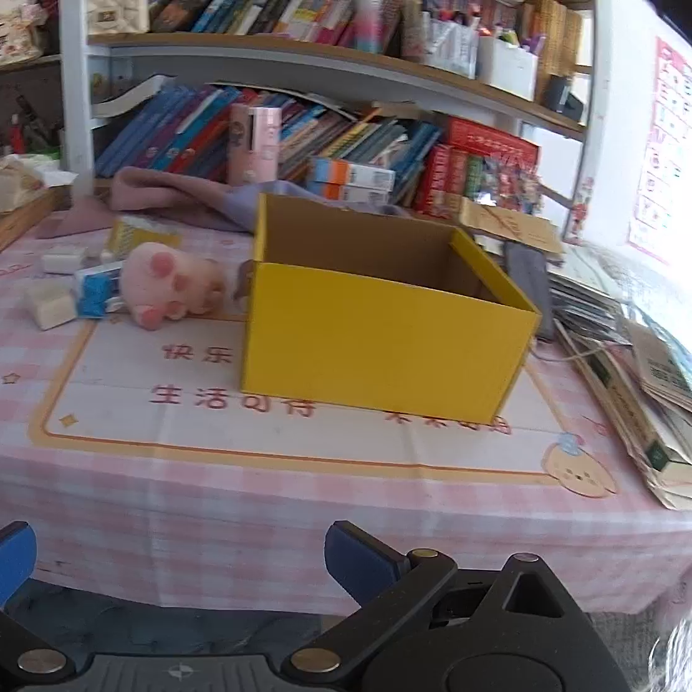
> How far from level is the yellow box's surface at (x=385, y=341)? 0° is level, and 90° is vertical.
90°.
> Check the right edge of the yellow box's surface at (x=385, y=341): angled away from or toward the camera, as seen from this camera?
Away.
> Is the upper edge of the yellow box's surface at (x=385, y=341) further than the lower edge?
Nope.
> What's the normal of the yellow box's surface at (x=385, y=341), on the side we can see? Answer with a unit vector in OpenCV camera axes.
x=0.11, y=0.55, z=-0.83
